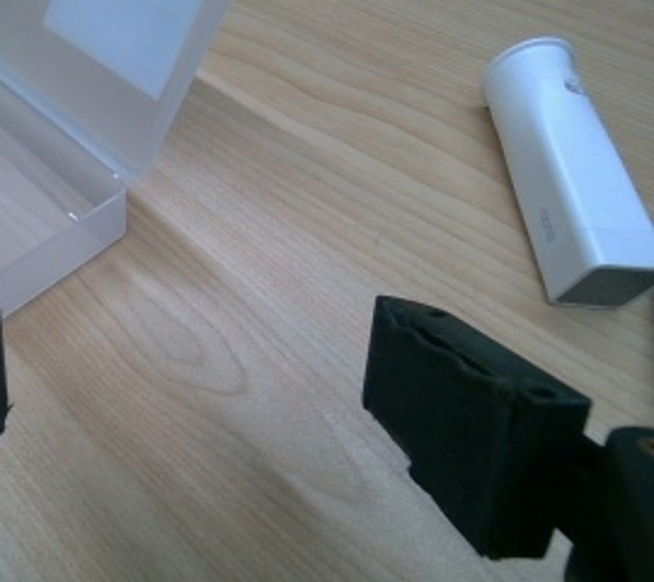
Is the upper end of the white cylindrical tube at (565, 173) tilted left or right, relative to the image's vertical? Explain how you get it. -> Ends: upper (518, 43); lower (613, 306)
Result: left
